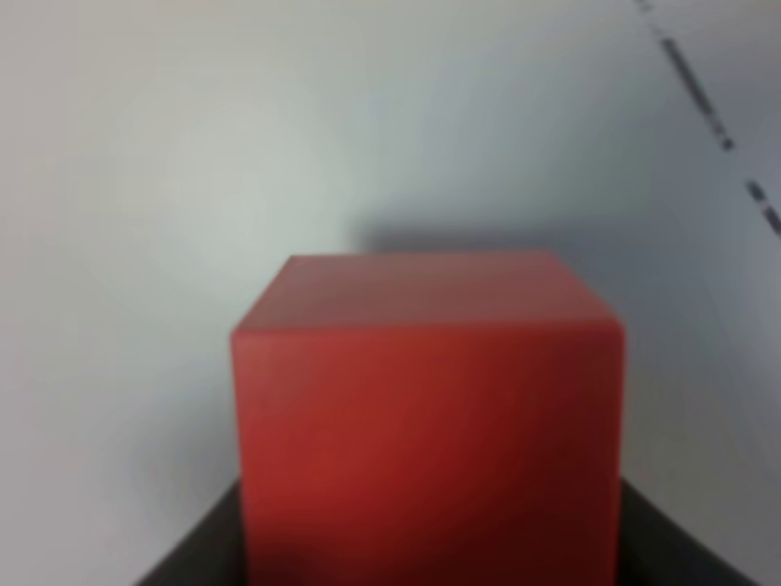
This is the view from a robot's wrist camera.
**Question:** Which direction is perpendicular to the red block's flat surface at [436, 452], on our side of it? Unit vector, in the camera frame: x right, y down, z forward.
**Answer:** [0.00, 0.24, -0.97]

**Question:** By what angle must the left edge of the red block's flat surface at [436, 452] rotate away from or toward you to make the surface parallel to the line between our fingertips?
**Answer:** 0°.

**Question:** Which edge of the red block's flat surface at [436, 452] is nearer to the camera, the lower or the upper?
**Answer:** Upper.

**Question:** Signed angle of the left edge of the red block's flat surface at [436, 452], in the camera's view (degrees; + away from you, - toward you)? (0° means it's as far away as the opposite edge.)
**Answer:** -4

